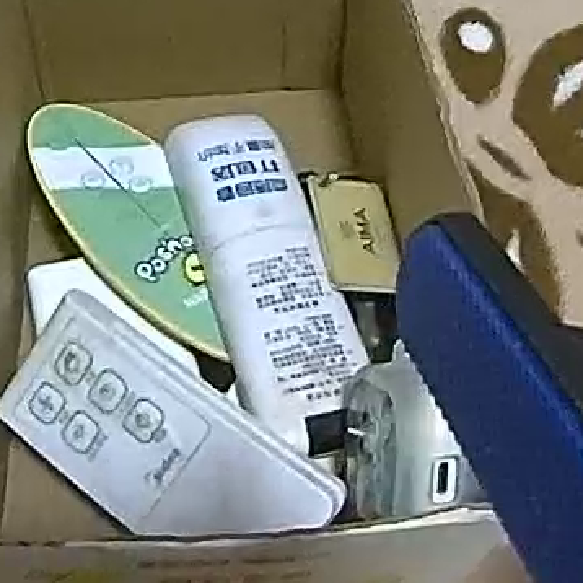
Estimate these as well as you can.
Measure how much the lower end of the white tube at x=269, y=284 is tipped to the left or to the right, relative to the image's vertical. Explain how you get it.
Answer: Ends: lower x=324, y=453; upper x=210, y=114
Result: 19° right.
